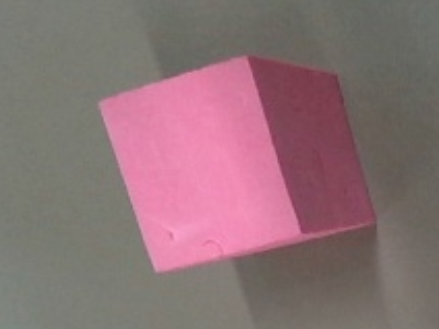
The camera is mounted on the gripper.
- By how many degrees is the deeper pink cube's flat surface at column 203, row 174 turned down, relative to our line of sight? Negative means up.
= 2
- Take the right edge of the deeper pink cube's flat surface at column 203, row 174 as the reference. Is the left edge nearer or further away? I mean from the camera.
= Further away.
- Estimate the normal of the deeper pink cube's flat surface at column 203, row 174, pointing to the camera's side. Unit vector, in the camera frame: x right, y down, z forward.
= (-0.55, 0.02, -0.84)
